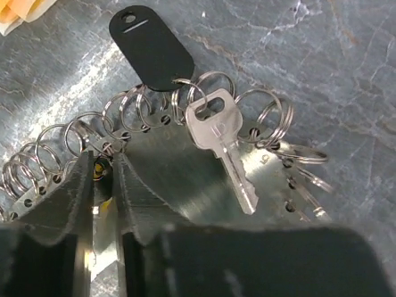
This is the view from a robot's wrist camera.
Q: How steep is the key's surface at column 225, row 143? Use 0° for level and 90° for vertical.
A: 28 degrees
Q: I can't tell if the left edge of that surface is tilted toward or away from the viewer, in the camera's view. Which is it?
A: Toward the viewer
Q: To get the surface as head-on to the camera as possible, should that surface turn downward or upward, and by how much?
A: Turn it upward by 1 degree
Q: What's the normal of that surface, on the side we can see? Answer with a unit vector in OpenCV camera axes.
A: x=0.48, y=0.03, z=-0.87
